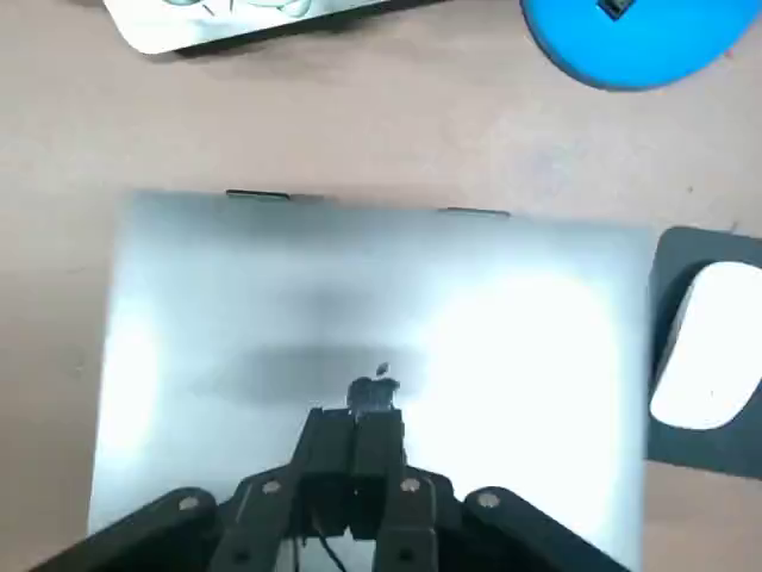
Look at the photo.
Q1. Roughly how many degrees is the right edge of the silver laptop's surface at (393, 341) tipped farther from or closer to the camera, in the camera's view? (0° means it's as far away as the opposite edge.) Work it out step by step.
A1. Normal (right, down, forward): x=-0.02, y=-0.13, z=-0.99
Result: 0 deg.

